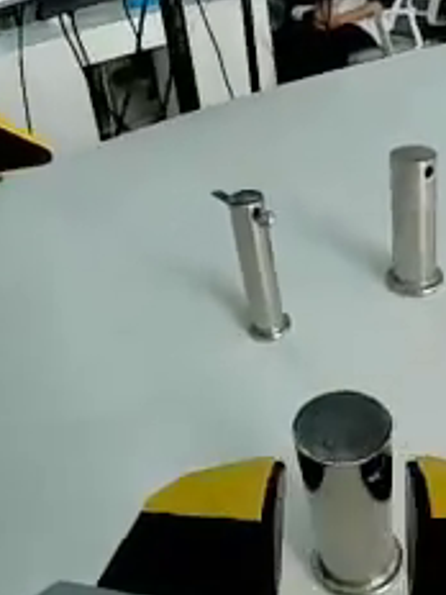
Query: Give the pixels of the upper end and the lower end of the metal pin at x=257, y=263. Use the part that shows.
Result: x=245, y=186 and x=269, y=340
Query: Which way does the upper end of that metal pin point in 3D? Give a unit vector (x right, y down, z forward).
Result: x=-0.16, y=-0.79, z=-0.59
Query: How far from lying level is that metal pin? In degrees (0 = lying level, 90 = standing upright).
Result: 88 degrees
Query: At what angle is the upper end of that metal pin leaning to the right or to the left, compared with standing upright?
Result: 1 degree right
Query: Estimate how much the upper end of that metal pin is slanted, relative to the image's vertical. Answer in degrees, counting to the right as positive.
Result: -9
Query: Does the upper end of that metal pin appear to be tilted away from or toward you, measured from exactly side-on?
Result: Toward
